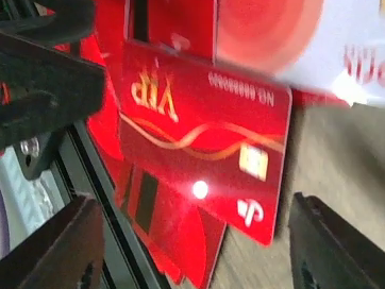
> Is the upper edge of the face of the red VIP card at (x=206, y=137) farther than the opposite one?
no
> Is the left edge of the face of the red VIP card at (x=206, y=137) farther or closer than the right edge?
farther
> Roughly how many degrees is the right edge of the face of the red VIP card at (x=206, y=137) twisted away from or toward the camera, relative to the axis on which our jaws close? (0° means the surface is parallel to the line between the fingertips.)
47 degrees toward
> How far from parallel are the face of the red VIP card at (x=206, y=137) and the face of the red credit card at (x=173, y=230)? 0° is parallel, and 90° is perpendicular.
1 degree
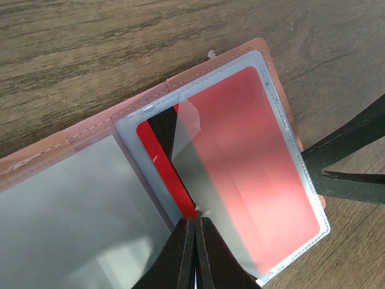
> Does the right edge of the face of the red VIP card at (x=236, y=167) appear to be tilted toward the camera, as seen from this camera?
no
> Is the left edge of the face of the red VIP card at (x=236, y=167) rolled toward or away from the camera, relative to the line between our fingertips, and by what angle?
16 degrees toward
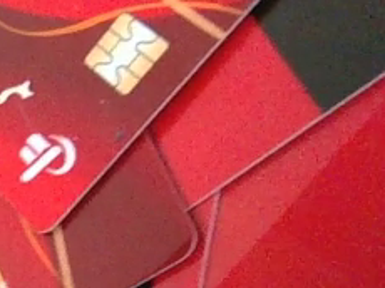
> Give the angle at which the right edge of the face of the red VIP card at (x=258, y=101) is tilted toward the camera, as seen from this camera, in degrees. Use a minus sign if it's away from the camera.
20
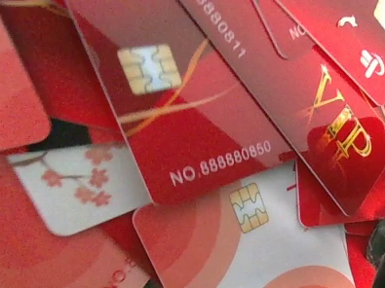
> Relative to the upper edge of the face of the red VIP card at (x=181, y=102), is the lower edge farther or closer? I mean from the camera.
closer
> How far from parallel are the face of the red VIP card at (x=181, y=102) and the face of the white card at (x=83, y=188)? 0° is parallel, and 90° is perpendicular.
1 degree
